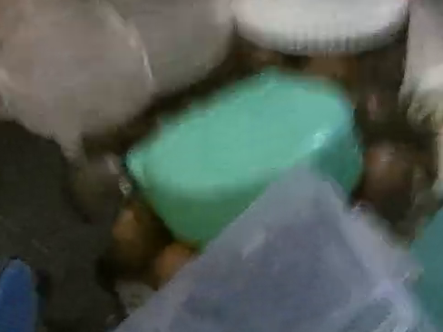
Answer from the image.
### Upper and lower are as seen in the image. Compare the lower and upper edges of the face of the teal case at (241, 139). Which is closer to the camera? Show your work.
Normal (right, down, forward): [-0.11, -0.64, -0.76]
Result: lower

